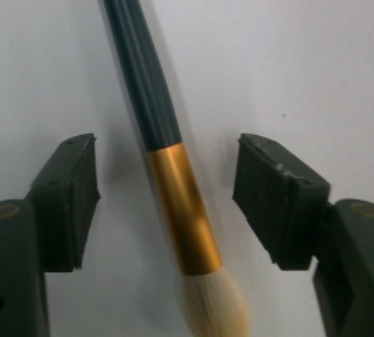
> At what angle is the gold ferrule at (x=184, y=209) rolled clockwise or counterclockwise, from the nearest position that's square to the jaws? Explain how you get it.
Ends: upper (x=165, y=147); lower (x=203, y=274)
Axis, lower to upper (right, down, forward): (-0.28, -0.95, -0.12)
Fingers: (-0.12, -0.31, 0.94)
Result: counterclockwise by 17 degrees
